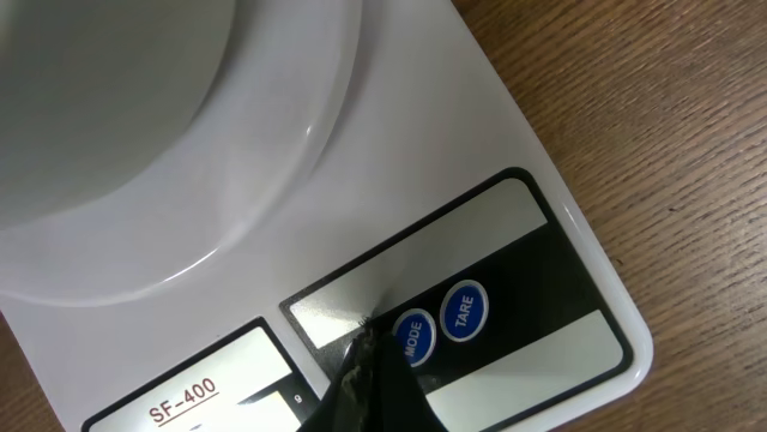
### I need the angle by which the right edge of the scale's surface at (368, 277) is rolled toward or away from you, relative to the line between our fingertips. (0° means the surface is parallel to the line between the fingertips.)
toward me by 7 degrees

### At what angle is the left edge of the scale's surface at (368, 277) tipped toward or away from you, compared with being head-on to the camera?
away from me by 10 degrees

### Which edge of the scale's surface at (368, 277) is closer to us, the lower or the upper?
the upper edge

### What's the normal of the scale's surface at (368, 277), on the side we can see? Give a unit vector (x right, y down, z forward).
(-0.13, 0.11, -0.99)

